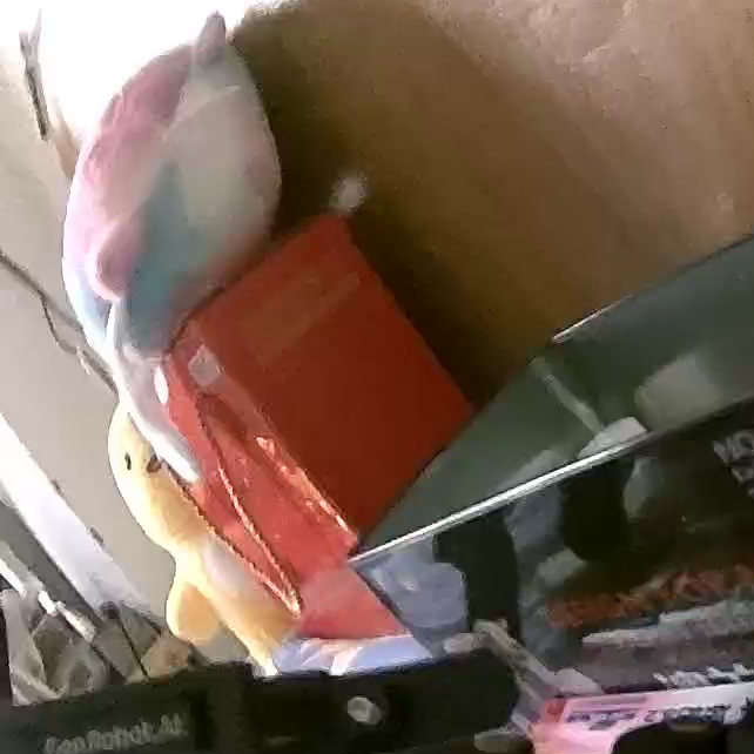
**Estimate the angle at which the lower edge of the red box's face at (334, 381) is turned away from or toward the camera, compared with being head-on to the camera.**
15° toward.

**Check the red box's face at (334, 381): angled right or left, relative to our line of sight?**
Right.

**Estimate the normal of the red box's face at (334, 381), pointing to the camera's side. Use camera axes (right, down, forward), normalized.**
(0.40, -0.25, -0.88)

